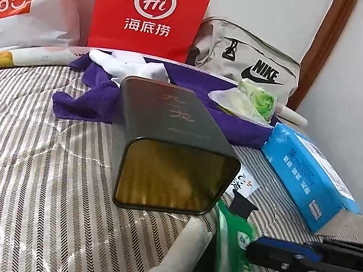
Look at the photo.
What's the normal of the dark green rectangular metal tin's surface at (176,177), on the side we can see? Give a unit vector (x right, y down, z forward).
x=0.21, y=0.54, z=-0.81
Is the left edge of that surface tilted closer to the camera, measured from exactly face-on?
Yes
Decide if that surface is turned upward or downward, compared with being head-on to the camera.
Down
